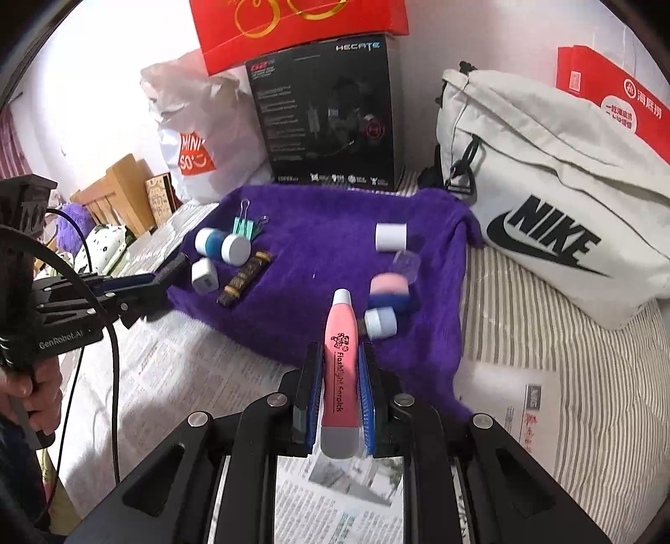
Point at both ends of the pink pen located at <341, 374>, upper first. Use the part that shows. <342, 289> and <340, 458>
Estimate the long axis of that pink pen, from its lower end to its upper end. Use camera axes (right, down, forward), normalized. x=0.03, y=-0.74, z=0.68
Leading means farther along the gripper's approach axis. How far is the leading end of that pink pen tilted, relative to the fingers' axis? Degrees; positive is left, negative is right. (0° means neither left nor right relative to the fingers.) -1
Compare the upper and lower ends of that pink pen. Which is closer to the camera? The lower end
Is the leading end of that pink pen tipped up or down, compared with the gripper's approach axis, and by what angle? Up by 35 degrees
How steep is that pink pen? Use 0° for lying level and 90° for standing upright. 1 degree
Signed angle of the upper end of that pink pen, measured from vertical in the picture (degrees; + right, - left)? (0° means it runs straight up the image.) 1
